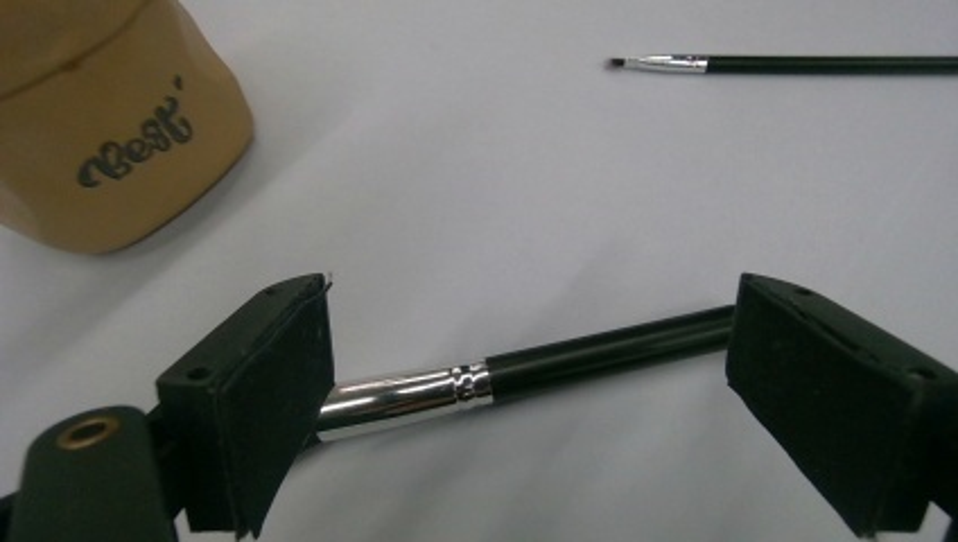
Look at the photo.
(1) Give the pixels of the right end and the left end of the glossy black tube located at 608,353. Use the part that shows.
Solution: 738,325 and 489,379
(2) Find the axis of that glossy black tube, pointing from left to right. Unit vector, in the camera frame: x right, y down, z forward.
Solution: (0.98, -0.20, 0.05)
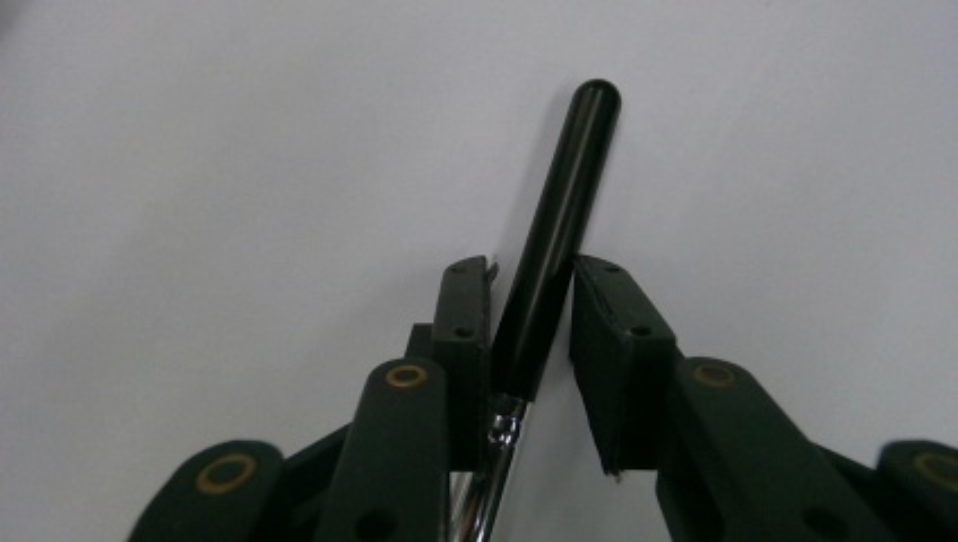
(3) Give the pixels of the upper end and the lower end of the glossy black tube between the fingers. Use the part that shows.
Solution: 604,81 and 506,395
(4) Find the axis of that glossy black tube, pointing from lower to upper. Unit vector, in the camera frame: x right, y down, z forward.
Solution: (0.31, -0.95, 0.09)
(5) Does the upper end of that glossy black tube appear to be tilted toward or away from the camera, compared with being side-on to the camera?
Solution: away
